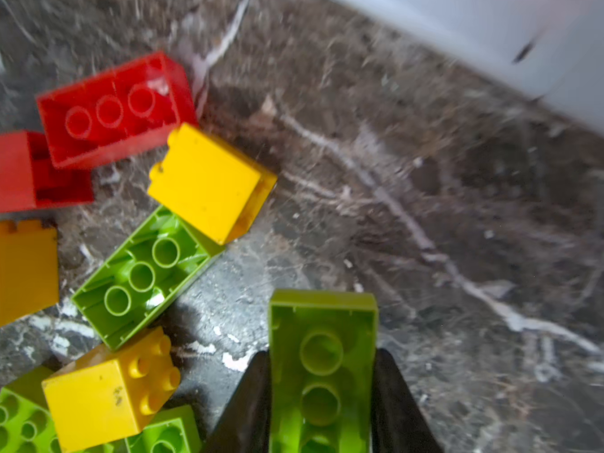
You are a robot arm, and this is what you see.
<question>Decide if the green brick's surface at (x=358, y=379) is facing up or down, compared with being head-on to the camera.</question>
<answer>Down.</answer>
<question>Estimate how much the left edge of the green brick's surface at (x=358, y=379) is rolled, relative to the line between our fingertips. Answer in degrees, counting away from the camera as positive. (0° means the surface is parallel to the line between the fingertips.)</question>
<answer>4</answer>
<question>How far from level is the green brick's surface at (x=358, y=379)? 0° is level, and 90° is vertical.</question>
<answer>1 deg.</answer>
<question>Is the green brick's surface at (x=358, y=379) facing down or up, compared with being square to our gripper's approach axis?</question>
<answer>Up.</answer>
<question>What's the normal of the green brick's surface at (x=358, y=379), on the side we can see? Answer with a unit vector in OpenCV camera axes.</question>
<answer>[-0.12, 0.13, -0.98]</answer>
